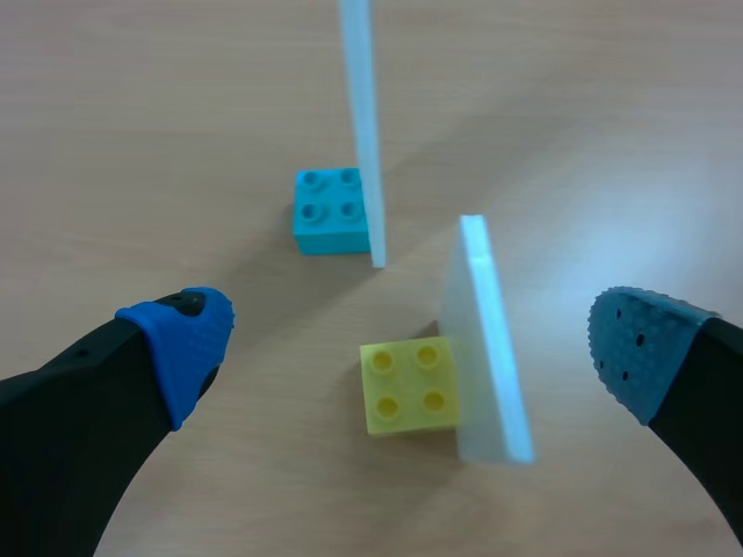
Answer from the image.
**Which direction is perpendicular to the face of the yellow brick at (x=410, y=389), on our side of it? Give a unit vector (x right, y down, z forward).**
[-0.04, -0.35, -0.94]

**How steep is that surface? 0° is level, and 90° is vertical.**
2 deg

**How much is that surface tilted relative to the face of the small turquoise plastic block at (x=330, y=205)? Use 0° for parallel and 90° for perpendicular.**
1 deg

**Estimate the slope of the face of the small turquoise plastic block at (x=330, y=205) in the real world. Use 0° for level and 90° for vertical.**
2 deg

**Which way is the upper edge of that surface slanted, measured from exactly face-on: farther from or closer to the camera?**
farther from the camera

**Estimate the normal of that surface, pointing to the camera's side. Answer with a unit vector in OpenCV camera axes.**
[-0.03, -0.36, -0.93]

